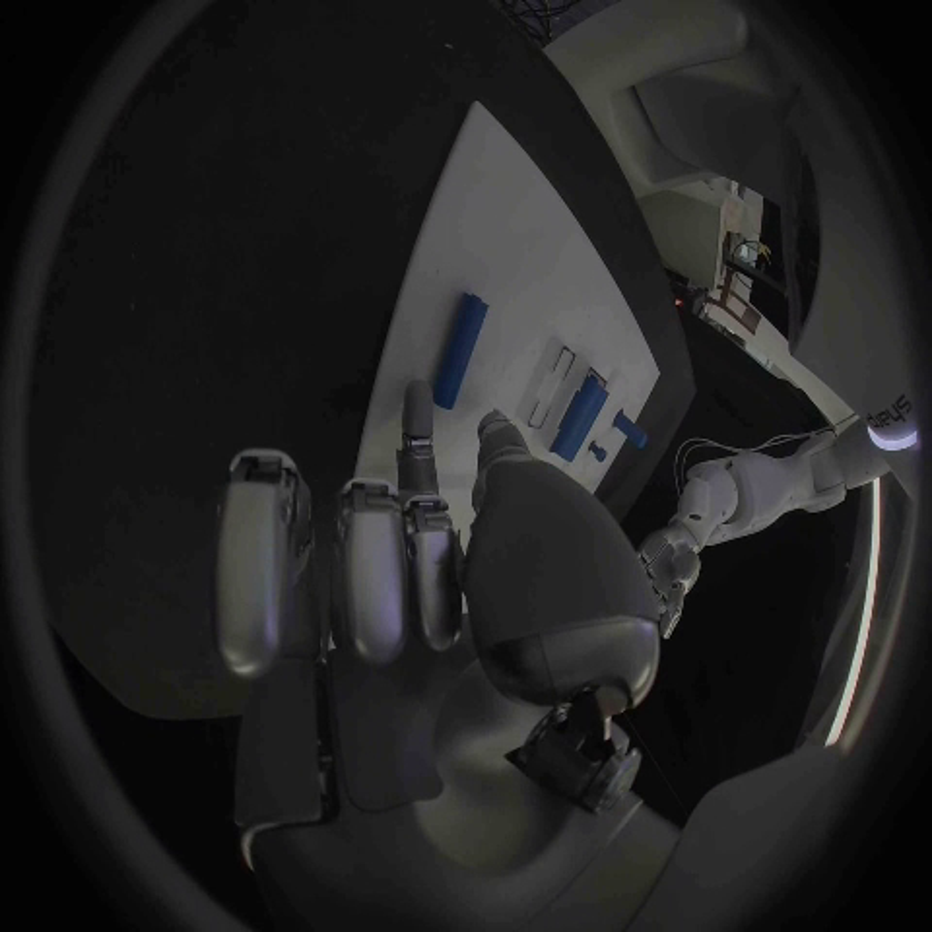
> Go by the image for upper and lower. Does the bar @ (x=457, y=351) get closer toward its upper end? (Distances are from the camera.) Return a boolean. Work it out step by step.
Ends: upper (x=475, y=296); lower (x=439, y=406)
Axis, lower to upper (right, down, forward): [0.39, -0.80, -0.45]
Result: true
